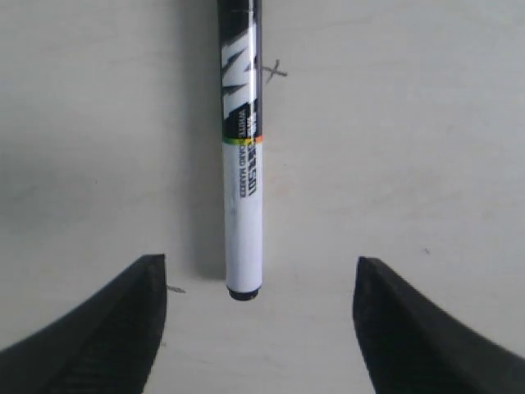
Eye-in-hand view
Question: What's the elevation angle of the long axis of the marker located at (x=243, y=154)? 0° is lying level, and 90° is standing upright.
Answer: 1 degree

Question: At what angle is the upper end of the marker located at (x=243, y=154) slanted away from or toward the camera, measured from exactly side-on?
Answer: toward by 19 degrees

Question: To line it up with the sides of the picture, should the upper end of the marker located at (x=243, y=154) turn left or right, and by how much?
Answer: turn it right by 1 degree

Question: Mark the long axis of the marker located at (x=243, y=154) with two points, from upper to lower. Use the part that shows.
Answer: (x=240, y=0) and (x=246, y=300)

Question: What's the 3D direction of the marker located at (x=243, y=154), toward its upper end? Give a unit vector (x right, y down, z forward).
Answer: x=0.00, y=-0.92, z=-0.38

